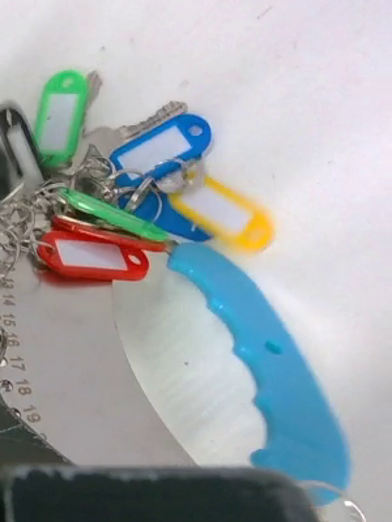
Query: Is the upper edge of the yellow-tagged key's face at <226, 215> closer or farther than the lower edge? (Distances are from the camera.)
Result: farther
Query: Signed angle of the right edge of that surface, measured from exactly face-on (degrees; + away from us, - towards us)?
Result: 9
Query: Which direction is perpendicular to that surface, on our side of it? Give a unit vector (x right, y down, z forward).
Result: (0.10, -0.14, -0.98)
